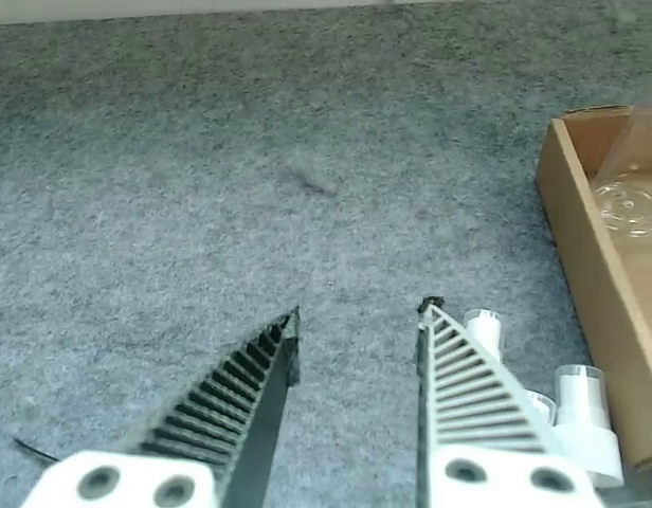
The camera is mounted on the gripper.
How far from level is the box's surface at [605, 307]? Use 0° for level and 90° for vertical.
90 deg

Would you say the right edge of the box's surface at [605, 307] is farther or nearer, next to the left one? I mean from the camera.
Nearer

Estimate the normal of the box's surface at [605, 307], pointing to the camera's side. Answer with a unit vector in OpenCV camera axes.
x=-0.99, y=0.07, z=0.08

